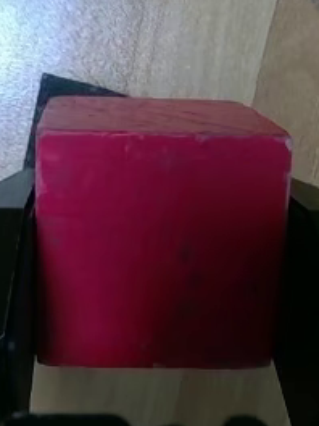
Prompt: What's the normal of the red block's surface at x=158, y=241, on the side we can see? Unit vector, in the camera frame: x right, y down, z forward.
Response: [0.08, 0.28, -0.96]

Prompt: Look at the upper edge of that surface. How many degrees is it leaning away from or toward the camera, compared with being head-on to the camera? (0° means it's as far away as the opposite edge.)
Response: Toward by 19°.

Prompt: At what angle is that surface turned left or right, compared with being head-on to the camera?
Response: Right by 4°.

